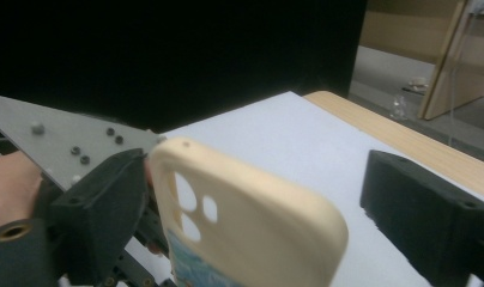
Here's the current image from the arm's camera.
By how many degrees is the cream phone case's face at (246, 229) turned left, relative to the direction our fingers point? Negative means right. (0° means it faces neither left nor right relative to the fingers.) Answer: 35
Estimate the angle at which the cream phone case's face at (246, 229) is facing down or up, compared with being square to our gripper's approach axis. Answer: Down by 19°
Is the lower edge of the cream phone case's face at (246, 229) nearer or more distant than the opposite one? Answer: More distant
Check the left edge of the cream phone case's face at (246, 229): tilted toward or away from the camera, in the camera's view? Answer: Away
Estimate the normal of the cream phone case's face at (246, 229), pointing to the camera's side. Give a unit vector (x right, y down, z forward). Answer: x=-0.51, y=0.49, z=-0.71
